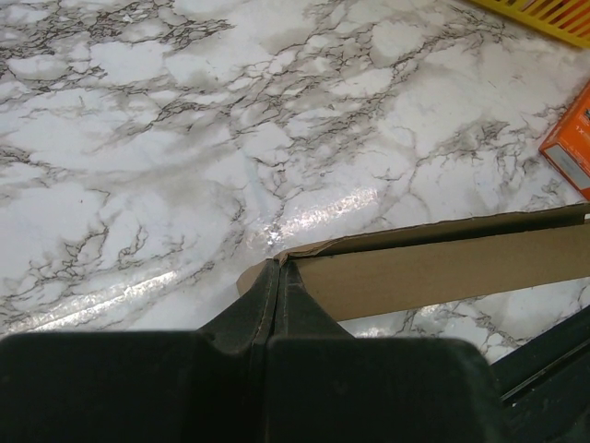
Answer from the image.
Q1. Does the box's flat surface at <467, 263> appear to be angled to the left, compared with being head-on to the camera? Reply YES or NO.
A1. NO

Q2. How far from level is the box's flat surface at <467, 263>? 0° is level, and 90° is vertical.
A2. 12°

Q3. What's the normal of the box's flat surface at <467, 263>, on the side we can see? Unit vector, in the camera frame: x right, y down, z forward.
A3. (0.27, -0.02, -0.96)

